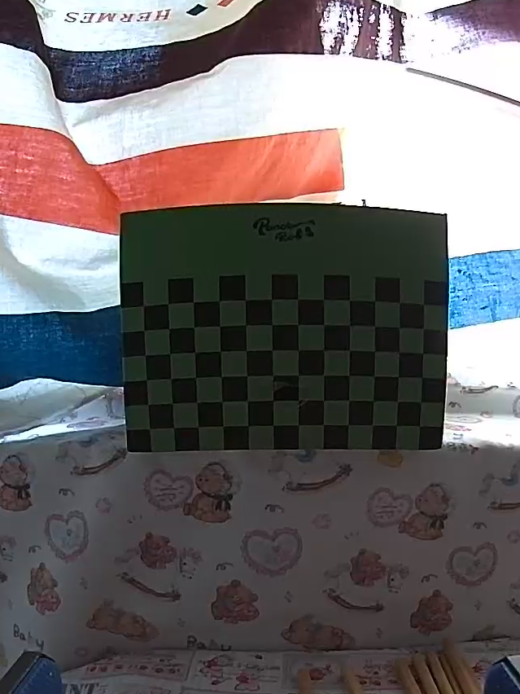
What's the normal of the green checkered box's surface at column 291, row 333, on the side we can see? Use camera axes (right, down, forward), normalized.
[-0.02, 0.04, -1.00]

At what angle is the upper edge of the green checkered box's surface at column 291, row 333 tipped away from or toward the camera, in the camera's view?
0 degrees.

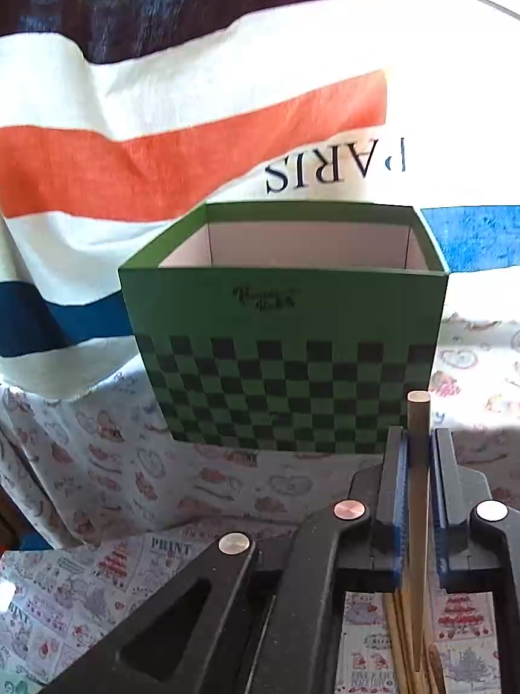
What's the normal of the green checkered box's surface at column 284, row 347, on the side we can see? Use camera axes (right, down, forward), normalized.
[-0.22, 0.59, -0.78]

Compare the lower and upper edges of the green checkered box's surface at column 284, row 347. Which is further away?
Lower.

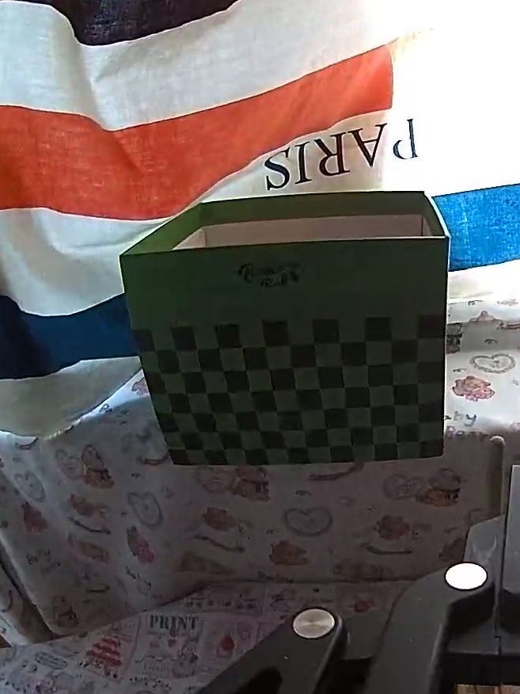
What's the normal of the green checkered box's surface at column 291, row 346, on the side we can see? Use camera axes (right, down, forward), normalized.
[-0.21, 0.47, -0.86]

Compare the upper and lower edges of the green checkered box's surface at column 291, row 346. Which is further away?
Lower.

